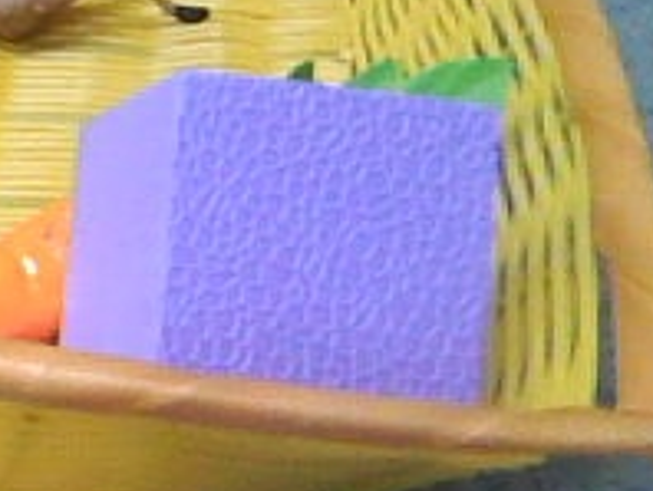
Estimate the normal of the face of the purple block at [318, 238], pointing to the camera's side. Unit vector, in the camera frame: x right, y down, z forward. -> (0.34, -0.14, -0.93)
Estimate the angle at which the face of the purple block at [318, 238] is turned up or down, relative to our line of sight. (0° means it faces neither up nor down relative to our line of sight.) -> 9 degrees up.
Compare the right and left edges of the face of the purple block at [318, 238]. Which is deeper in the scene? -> Right.
